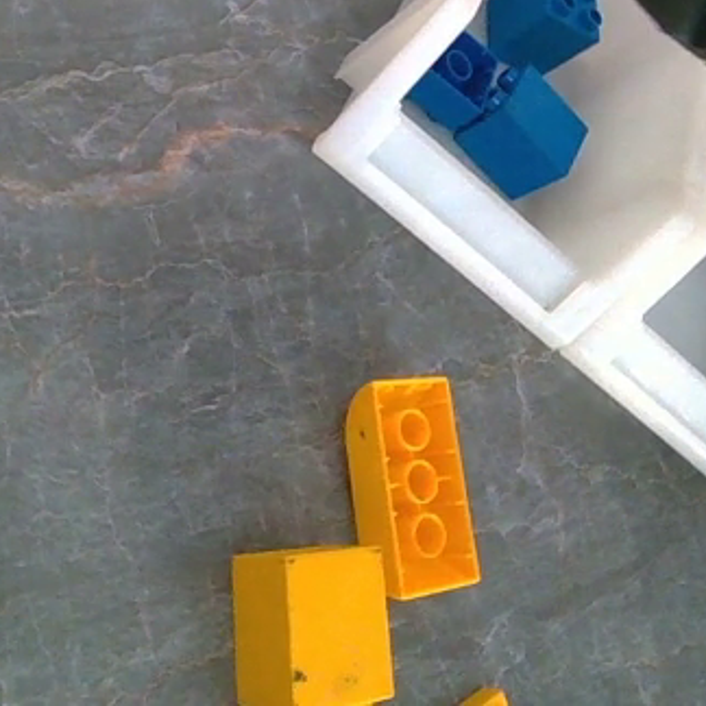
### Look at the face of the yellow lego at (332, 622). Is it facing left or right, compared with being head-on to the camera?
right

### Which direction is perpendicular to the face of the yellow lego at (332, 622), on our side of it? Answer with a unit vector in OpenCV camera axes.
x=0.56, y=-0.18, z=-0.81

